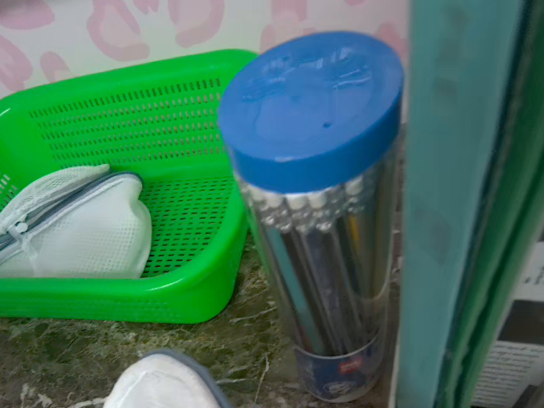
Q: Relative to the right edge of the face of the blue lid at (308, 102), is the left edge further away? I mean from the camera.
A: yes
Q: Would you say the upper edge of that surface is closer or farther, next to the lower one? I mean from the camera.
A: farther
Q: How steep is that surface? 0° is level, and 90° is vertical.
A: 2 deg
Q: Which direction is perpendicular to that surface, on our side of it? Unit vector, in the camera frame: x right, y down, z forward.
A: (-0.18, -0.71, -0.68)
